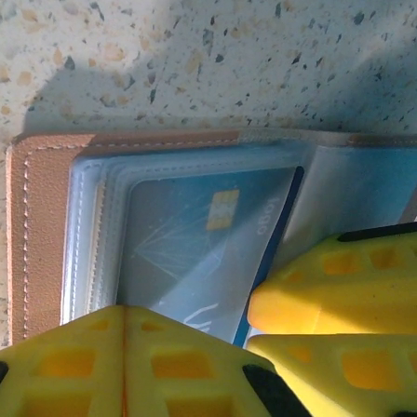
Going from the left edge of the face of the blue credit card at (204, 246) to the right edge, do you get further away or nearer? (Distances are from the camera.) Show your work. Normal (right, down, forward): [0.60, 0.43, -0.68]
Result: further away
